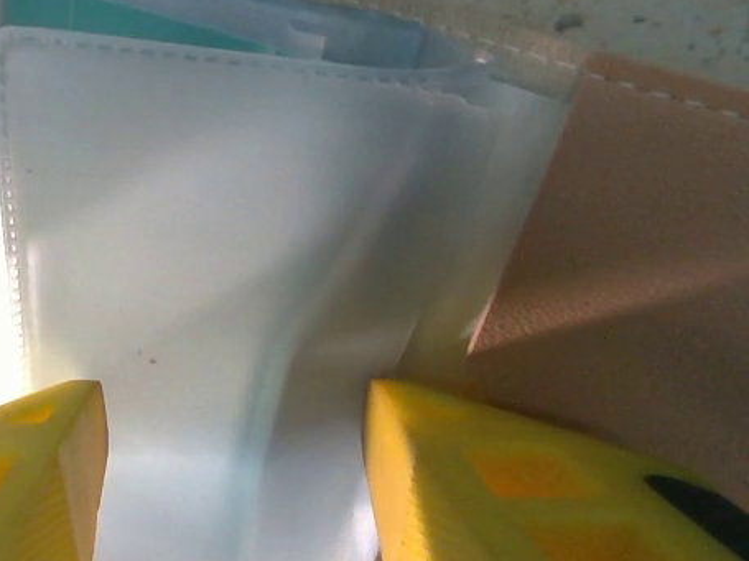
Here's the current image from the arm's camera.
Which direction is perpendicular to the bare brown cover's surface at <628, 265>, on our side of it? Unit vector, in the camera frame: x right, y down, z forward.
(-0.16, 0.37, -0.92)
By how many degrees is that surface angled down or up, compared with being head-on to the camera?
20 degrees down
